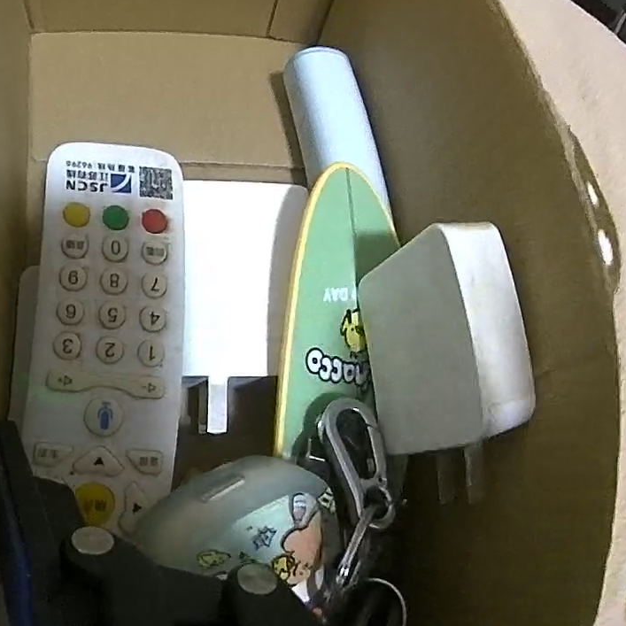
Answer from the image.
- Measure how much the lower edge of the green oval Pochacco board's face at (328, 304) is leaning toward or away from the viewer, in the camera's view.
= 6° toward.
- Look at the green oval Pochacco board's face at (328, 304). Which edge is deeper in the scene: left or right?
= Right.
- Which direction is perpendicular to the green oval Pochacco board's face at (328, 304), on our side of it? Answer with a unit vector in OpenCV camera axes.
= [0.50, -0.07, -0.86]
